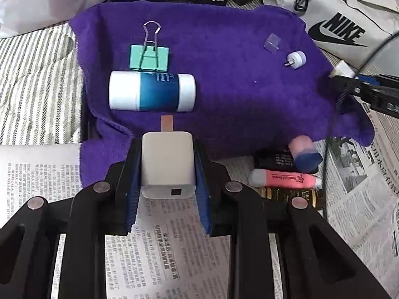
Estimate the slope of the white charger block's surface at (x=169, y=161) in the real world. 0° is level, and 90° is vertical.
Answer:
6 degrees.
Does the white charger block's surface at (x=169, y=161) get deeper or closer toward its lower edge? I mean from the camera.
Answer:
Closer.
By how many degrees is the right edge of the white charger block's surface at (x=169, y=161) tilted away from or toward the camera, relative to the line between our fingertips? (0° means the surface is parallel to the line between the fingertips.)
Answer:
3 degrees away from the camera.
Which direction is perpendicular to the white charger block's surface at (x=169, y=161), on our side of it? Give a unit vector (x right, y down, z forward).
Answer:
[0.20, -0.30, -0.93]
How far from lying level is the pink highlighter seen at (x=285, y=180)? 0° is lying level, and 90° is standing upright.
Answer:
0 degrees.
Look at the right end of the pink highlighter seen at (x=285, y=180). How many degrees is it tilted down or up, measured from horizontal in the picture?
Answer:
5 degrees down.
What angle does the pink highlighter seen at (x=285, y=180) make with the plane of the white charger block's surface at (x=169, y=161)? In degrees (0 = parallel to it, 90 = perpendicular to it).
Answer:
2 degrees.
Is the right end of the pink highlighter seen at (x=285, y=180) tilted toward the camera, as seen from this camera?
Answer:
No.
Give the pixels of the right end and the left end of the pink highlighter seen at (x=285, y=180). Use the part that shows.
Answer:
(x=322, y=183) and (x=249, y=176)
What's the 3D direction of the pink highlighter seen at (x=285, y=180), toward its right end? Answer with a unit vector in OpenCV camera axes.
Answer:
[0.96, 0.21, 0.17]
